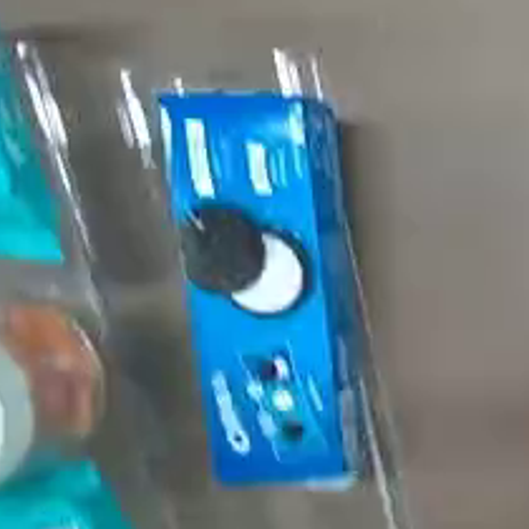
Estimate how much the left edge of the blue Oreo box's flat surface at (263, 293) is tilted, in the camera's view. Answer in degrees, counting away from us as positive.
20
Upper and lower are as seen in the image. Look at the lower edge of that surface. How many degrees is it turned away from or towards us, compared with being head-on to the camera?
away by 6 degrees
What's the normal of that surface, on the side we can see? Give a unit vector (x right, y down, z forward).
(-0.34, 0.07, -0.94)
